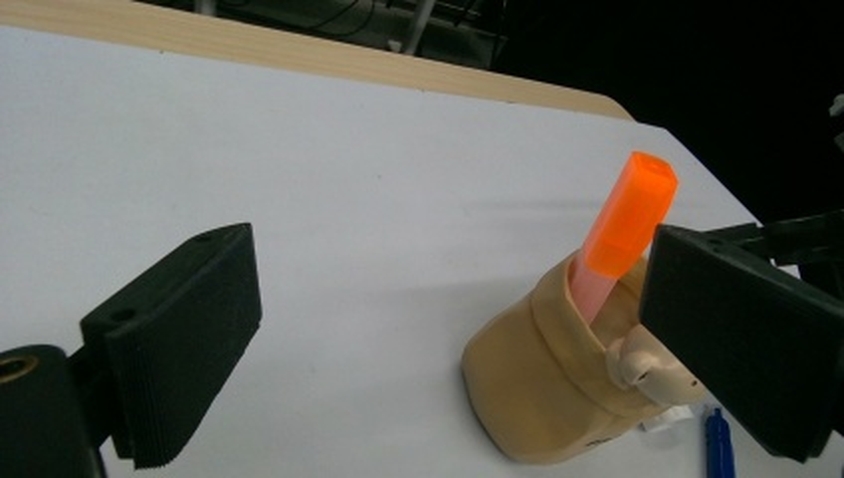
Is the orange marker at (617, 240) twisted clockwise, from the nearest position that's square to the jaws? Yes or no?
yes

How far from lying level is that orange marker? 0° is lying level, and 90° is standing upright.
73 degrees

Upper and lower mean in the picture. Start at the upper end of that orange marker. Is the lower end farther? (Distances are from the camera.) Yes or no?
yes

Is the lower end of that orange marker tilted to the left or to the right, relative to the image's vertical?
to the left

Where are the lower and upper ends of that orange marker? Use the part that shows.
(571, 313) and (665, 160)

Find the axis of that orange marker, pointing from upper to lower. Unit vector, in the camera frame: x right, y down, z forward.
(-0.28, 0.82, 0.50)

